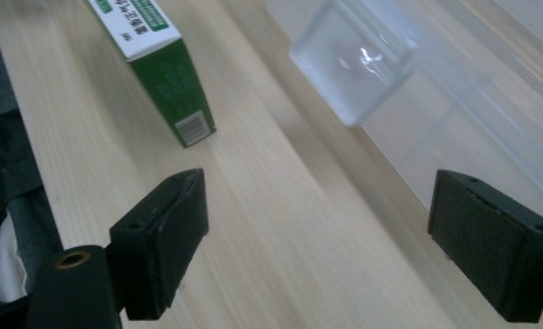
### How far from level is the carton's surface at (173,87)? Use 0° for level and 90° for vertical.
90 degrees.

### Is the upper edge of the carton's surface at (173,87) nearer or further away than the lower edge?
Nearer.

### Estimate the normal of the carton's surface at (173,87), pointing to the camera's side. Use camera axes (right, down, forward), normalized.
x=0.56, y=0.78, z=-0.29

